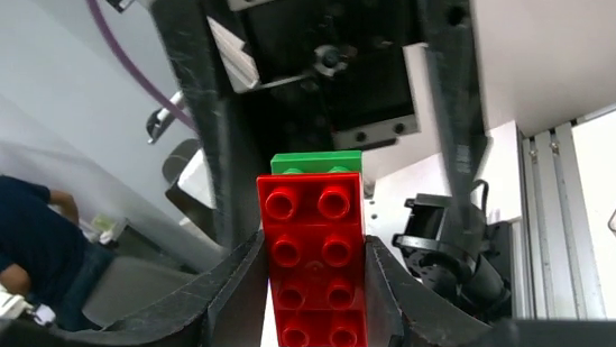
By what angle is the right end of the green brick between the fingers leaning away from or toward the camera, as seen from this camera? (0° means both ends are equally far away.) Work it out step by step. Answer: Ends: right (x=362, y=159); left (x=271, y=165)
Axis, left to right (right, down, forward): x=0.99, y=-0.06, z=-0.14
Result: 7 deg toward
